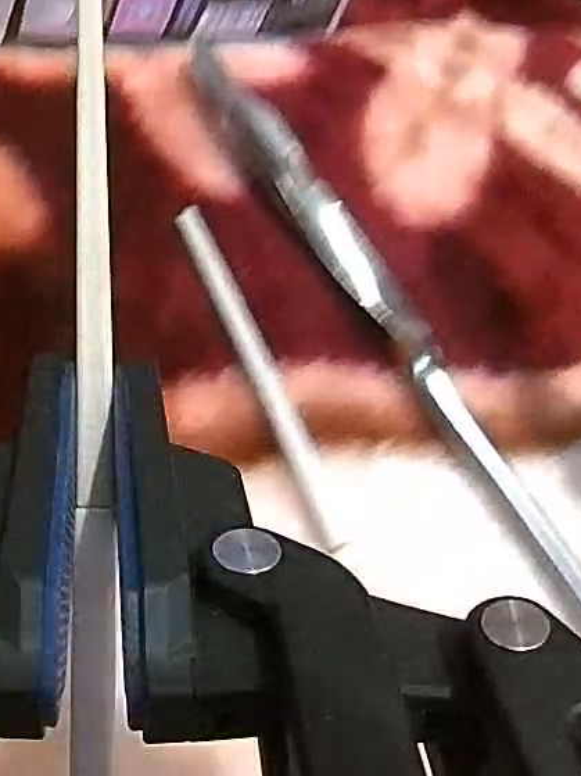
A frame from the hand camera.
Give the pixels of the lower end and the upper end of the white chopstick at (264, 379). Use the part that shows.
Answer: (342, 548) and (184, 208)
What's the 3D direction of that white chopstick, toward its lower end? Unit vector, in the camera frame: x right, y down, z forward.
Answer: x=0.42, y=0.88, z=-0.23
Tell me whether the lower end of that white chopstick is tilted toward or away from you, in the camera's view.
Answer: Toward
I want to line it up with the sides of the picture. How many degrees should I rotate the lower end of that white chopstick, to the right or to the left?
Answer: Turn it 25 degrees left
